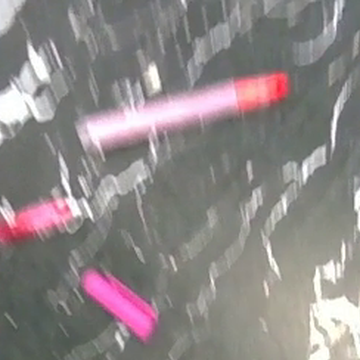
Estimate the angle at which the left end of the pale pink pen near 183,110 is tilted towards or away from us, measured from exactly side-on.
Away from us by 2 deg
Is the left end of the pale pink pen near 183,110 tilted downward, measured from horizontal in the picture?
Yes
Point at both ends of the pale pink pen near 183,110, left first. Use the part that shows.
80,138 and 289,82
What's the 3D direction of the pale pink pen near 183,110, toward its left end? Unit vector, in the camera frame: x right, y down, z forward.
x=-0.97, y=0.25, z=0.07
